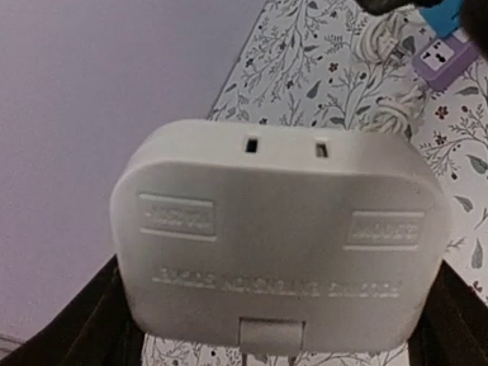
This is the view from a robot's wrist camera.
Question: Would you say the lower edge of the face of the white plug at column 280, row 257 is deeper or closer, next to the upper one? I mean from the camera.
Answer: deeper

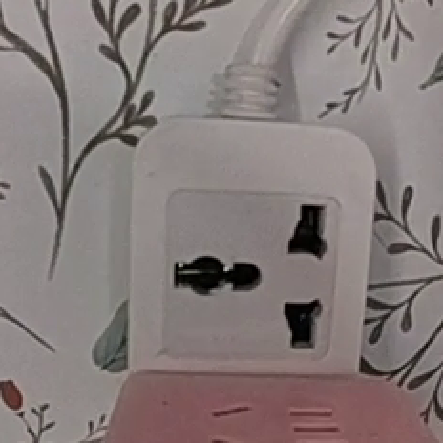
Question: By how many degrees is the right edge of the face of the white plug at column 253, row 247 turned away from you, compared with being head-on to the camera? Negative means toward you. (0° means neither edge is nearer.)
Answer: 7

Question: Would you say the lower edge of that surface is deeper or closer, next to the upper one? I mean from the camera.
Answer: deeper

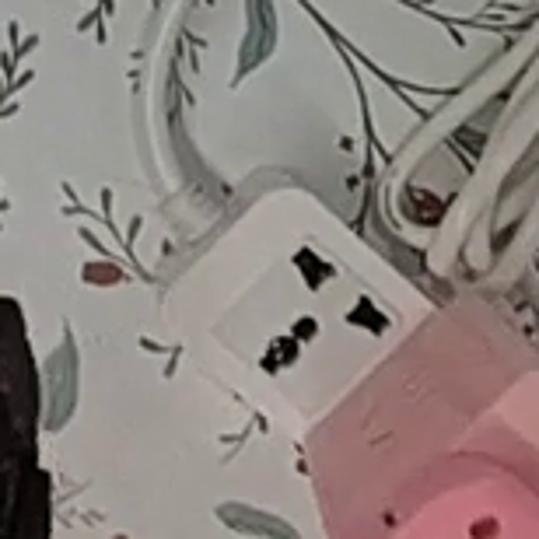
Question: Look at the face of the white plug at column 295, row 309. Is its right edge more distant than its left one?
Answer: yes

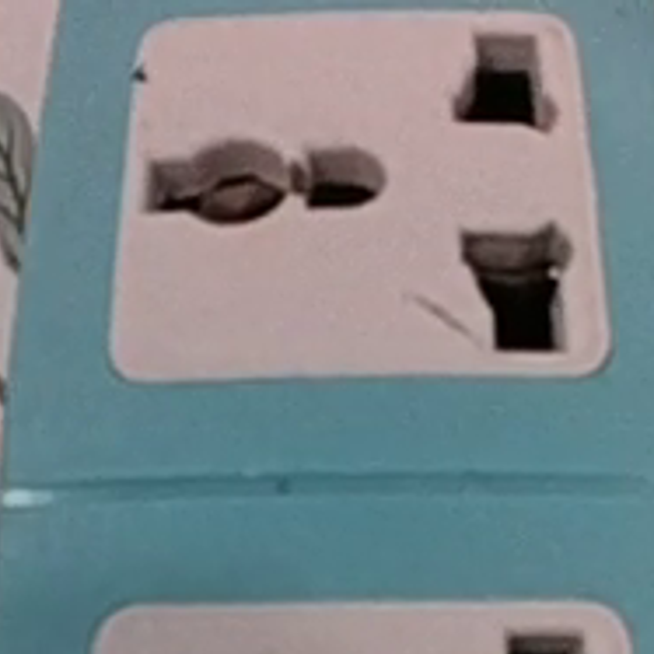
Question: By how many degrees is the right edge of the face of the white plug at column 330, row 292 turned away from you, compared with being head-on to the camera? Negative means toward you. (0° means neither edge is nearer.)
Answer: -2

